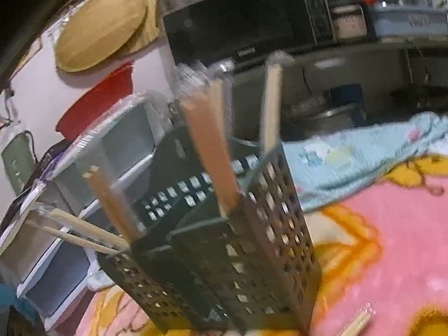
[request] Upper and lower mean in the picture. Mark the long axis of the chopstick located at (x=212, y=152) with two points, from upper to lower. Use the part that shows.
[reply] (x=193, y=92) and (x=235, y=212)
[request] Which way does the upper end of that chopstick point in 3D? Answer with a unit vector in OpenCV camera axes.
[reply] [-0.26, -0.67, -0.70]
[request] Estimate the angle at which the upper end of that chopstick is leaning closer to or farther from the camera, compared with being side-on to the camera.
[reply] 43 degrees closer to the camera.
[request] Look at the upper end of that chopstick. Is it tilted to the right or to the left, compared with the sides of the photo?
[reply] To the left.
